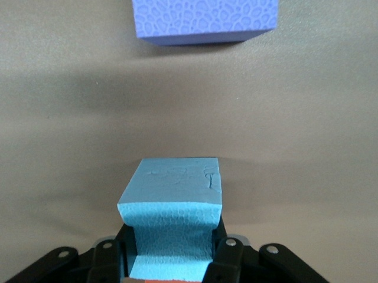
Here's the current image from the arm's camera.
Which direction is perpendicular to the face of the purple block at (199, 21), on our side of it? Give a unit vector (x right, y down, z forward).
[-0.03, 0.20, -0.98]
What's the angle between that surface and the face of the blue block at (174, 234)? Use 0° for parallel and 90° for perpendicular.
10 deg
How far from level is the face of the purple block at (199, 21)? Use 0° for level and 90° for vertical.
9 deg
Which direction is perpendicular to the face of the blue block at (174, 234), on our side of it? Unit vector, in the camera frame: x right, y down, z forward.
[-0.06, 0.37, -0.93]
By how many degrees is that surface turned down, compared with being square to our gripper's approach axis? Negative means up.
15
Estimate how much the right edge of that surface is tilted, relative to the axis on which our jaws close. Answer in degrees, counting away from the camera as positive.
-4
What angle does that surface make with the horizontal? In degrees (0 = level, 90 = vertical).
2 deg
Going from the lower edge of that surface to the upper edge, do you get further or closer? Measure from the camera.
Closer
